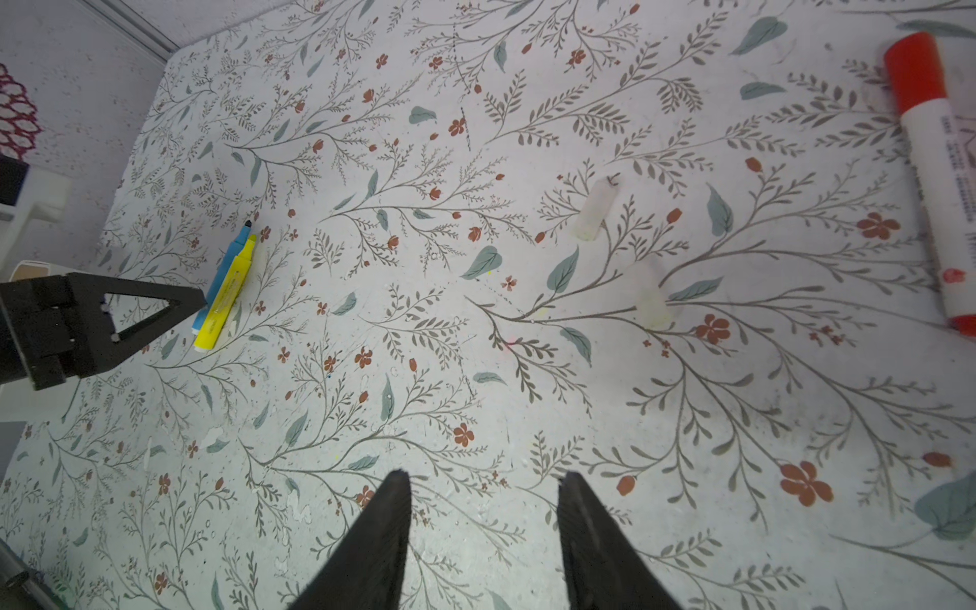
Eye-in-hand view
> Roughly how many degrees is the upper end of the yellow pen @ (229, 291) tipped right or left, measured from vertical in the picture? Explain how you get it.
Ends: upper (255, 235); lower (200, 351)
Result: right by 25°
